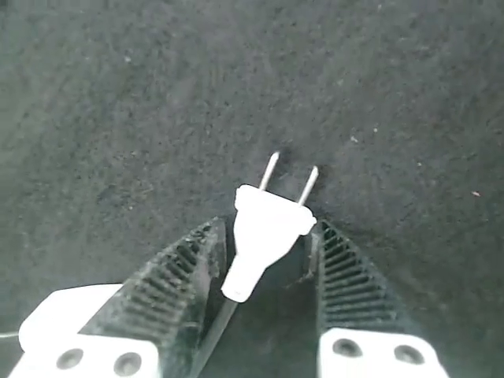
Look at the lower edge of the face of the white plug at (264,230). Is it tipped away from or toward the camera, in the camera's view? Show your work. Normal (right, down, forward): x=-0.01, y=0.13, z=-0.99
Result: away
